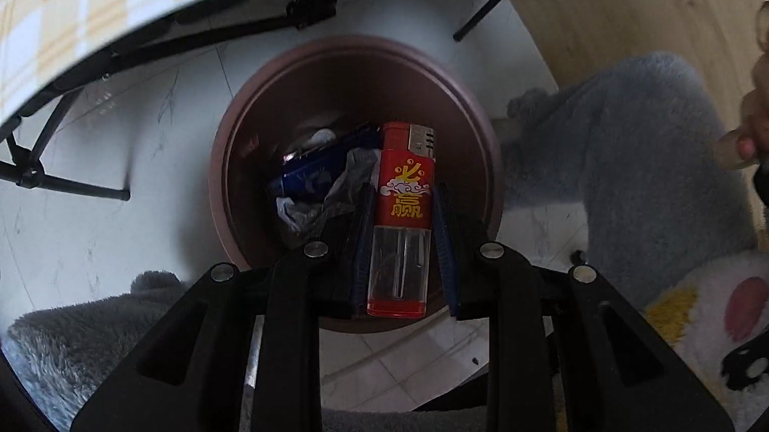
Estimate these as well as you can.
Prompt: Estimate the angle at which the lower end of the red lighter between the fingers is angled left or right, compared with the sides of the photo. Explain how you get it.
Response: Ends: lower (398, 317); upper (406, 122)
Result: 2 deg left

